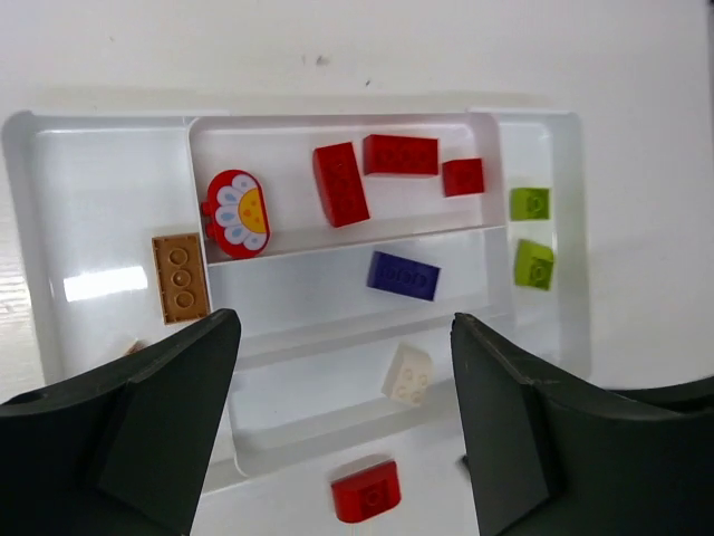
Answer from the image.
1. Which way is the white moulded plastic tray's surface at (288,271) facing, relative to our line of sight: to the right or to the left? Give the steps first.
Normal (right, down, forward): x=0.37, y=0.04, z=-0.93
Result: To the right
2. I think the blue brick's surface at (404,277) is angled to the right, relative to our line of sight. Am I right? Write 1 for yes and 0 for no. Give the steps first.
Normal (right, down, forward): x=0.33, y=0.08, z=-0.94
Result: 1
